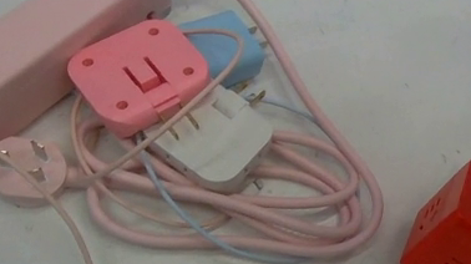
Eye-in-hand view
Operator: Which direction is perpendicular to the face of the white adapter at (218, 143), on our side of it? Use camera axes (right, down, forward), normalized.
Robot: x=0.05, y=-0.50, z=-0.86
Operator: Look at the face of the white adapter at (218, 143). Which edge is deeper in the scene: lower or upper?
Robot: The upper edge
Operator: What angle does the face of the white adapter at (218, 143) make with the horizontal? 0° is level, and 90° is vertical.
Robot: 4°
